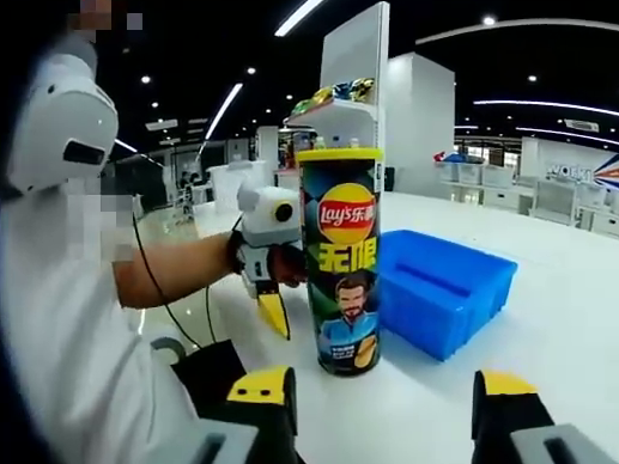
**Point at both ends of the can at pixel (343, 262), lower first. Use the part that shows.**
(352, 375) and (340, 148)

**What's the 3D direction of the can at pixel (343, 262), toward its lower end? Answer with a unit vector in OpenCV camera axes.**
(0.08, 0.96, 0.27)

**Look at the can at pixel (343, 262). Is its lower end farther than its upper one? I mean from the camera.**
Yes.

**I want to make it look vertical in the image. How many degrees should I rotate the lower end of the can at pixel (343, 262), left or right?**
Turn it left by 3°.

